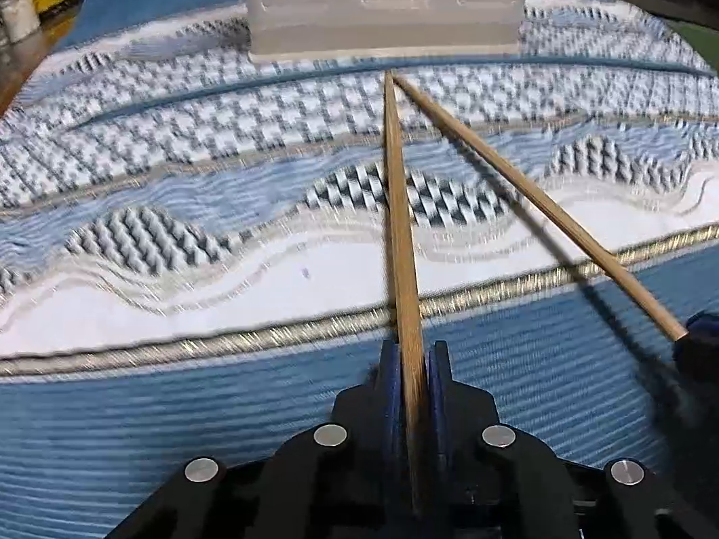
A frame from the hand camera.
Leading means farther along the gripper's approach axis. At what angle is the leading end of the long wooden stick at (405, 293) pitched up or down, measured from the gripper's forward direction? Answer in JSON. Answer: {"direction": "up", "degrees": 35}
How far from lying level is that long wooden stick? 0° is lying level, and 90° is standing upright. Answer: 5°
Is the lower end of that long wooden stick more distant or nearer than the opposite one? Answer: Nearer
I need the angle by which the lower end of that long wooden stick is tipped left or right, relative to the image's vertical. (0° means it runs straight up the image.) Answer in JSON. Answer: {"direction": "right", "degrees": 5}
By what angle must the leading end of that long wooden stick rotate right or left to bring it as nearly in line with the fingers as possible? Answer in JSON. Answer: {"turn": "right", "degrees": 6}
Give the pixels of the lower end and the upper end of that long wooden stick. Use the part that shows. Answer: (424, 512) and (388, 72)
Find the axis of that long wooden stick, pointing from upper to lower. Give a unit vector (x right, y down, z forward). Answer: (0.00, 0.80, -0.60)
